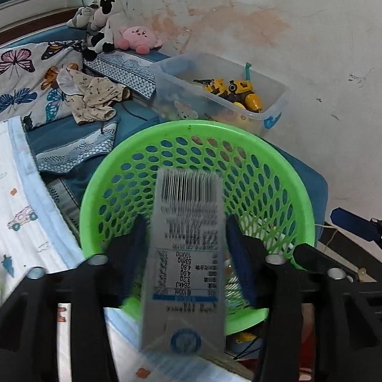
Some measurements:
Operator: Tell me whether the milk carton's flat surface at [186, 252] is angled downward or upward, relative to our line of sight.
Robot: Up.
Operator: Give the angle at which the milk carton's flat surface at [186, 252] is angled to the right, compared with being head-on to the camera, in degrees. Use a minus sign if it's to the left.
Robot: 5
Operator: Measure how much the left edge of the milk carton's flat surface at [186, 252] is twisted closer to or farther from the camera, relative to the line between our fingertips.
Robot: Closer by 3 degrees.
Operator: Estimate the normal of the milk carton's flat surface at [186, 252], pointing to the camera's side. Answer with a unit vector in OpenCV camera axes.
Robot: x=0.10, y=-0.49, z=-0.87
